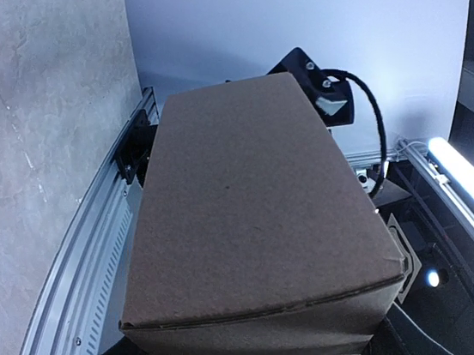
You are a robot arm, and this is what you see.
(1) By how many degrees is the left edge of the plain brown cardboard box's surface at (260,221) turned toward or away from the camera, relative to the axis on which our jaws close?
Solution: Away by 4°
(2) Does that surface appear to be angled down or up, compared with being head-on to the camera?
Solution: Up
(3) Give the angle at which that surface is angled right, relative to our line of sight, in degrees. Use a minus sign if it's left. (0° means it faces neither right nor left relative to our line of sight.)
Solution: -8
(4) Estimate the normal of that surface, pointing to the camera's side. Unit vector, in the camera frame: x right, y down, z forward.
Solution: x=-0.15, y=-0.75, z=-0.65
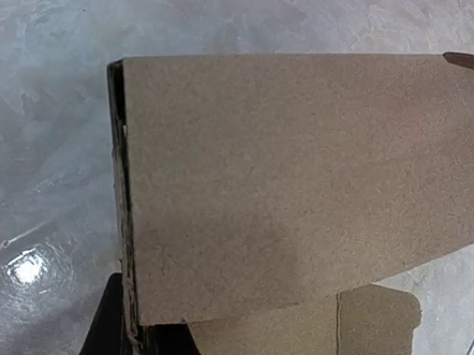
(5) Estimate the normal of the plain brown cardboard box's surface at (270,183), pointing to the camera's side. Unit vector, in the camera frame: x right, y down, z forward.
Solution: x=0.31, y=-0.32, z=-0.89
